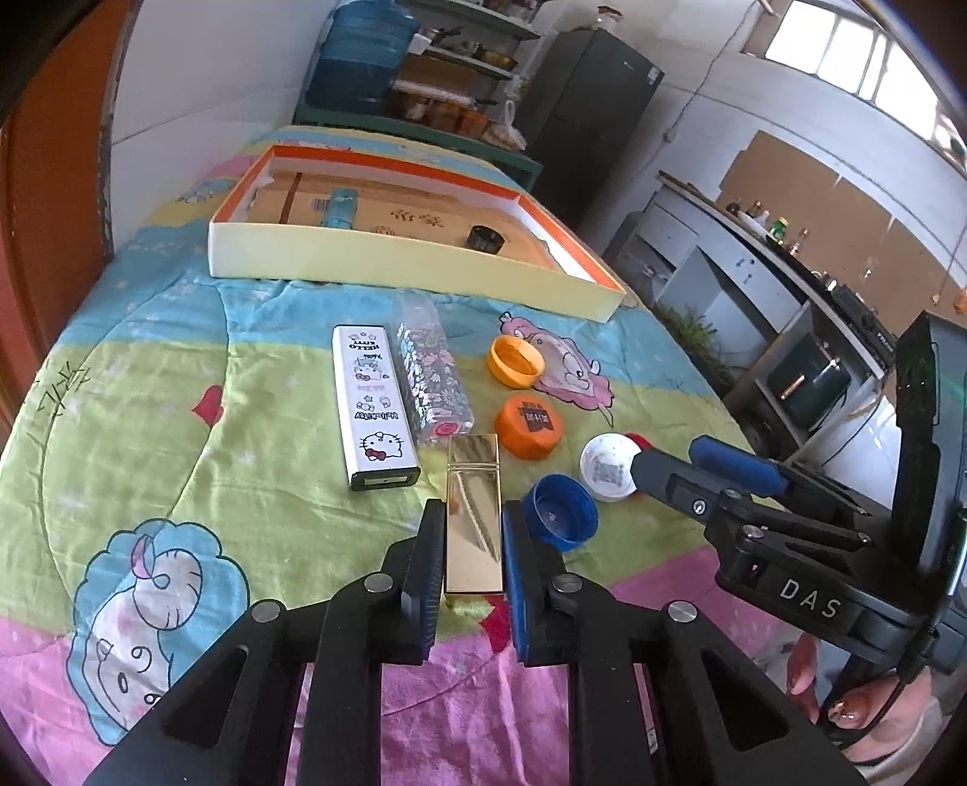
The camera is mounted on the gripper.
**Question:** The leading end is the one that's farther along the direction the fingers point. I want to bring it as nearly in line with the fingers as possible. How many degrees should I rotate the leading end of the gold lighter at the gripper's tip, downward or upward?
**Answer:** Turn it downward by 32°

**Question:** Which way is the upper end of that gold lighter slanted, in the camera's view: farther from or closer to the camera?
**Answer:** Farther from the camera

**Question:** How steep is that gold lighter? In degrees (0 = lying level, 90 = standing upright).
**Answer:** 0°

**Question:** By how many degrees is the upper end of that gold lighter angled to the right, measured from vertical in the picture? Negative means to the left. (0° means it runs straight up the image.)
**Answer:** -1

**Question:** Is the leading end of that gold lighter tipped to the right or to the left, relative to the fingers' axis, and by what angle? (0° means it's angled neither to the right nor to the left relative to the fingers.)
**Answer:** To the left by 1°

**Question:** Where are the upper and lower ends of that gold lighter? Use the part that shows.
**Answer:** (472,434) and (476,594)

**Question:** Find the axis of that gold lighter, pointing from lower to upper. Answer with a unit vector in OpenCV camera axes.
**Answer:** x=-0.04, y=-0.70, z=0.71

